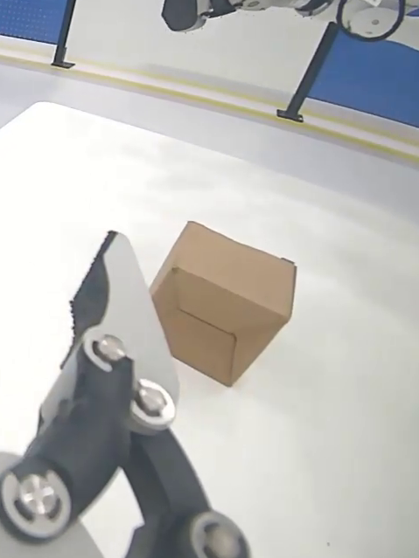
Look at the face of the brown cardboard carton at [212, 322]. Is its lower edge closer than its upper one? no
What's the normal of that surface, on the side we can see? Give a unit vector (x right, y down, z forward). (-0.15, 0.47, -0.87)
